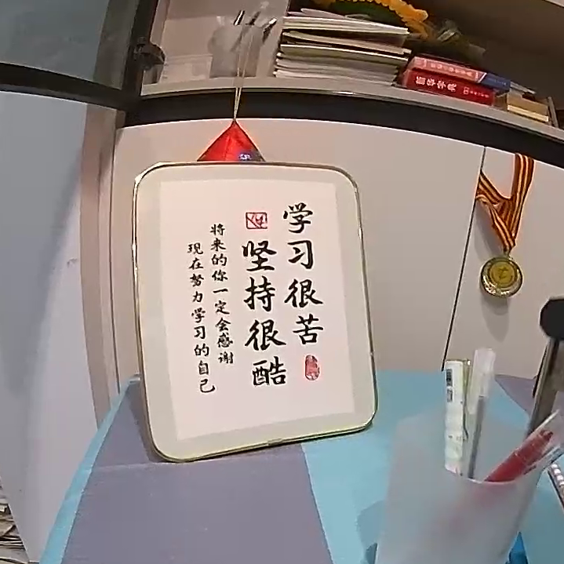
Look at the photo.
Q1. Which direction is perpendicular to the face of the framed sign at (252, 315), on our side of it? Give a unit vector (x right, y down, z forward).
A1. x=0.31, y=-0.24, z=-0.92

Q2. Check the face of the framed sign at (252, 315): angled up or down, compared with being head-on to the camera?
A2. Up

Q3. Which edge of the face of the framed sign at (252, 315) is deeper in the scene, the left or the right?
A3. Right

